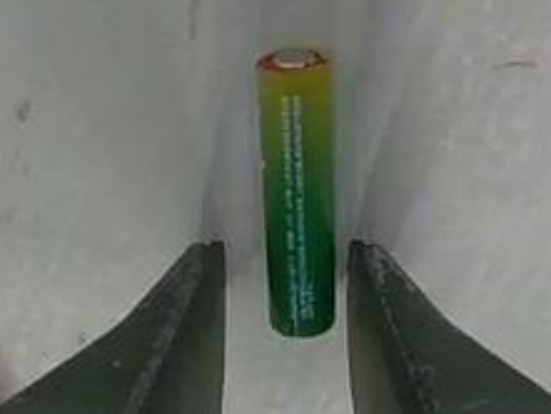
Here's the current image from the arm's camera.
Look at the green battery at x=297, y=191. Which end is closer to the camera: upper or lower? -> Upper.
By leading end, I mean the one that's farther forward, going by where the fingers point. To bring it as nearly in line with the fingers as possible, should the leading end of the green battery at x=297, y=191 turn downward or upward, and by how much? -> Turn it 64° down.
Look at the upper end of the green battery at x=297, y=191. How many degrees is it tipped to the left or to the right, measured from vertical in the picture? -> 1° left.
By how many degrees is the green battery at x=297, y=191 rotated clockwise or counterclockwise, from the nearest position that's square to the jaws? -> 1° CCW.
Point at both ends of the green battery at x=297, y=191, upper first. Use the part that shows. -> x=295, y=48 and x=300, y=335
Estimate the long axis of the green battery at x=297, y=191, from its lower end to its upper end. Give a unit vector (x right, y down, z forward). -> [-0.03, -0.88, -0.47]
